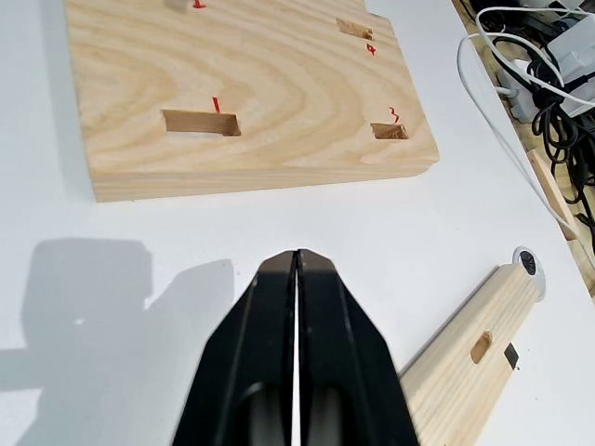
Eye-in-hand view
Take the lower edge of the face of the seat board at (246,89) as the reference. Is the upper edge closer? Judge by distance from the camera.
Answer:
no
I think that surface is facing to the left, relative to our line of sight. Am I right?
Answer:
no
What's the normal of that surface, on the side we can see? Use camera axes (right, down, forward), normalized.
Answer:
(0.44, -0.32, -0.84)
